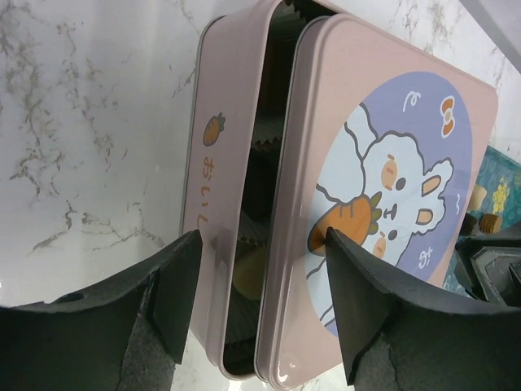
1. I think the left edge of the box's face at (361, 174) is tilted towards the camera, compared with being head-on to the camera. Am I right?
yes
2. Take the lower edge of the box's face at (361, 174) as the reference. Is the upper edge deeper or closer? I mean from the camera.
closer
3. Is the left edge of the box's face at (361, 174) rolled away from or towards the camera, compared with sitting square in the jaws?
towards the camera
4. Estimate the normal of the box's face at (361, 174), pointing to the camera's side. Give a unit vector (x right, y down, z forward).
[0.56, 0.24, -0.79]
